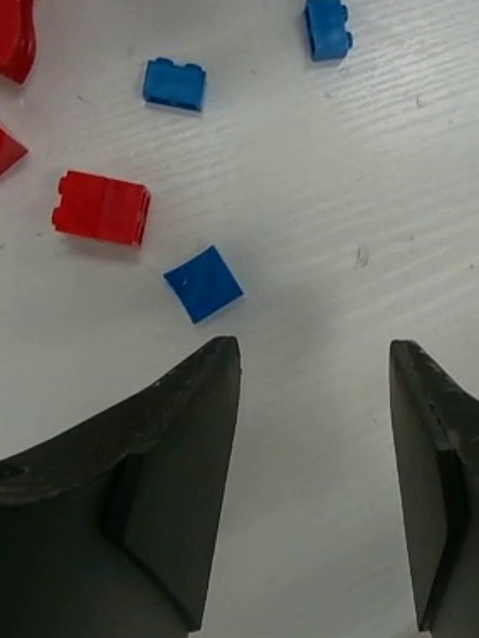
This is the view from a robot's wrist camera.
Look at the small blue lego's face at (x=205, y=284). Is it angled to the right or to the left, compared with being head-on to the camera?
to the left

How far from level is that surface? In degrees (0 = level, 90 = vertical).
7 deg

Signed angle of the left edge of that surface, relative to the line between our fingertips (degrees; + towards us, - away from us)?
3

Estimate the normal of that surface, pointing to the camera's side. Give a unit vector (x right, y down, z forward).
x=-0.12, y=0.03, z=-0.99

